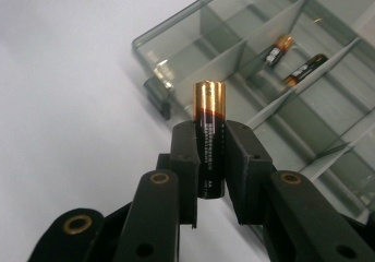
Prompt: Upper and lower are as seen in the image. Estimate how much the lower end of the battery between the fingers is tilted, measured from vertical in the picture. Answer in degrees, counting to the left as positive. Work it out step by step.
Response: Ends: lower [212, 198]; upper [210, 81]
Result: -1

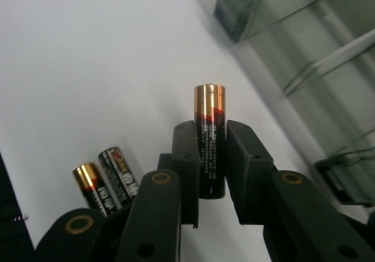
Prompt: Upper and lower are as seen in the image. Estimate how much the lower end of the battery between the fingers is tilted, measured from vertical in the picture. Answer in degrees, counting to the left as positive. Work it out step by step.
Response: Ends: lower [213, 198]; upper [210, 84]
Result: -2

